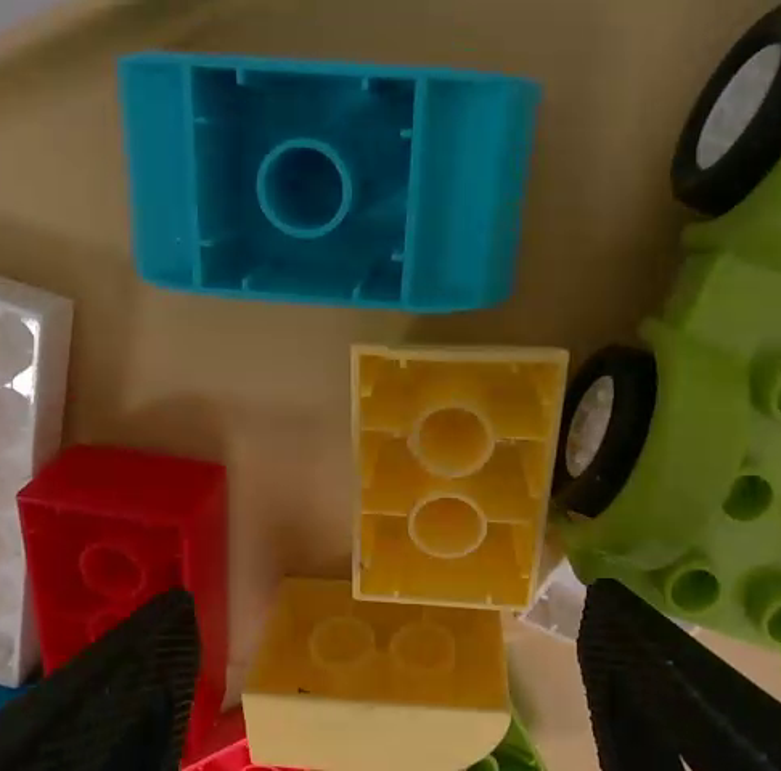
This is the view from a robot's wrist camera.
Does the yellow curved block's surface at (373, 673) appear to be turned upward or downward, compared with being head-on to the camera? upward
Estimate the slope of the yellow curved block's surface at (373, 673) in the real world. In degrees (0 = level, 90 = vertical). 84 degrees
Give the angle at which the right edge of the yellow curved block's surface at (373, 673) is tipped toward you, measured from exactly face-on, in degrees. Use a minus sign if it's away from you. 0
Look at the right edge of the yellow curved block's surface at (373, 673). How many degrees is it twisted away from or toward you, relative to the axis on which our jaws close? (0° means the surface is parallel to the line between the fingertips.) away from me by 1 degree
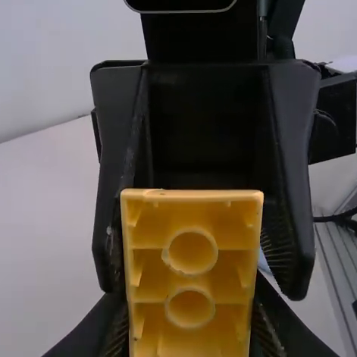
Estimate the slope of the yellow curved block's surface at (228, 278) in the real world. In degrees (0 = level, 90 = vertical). 76 degrees
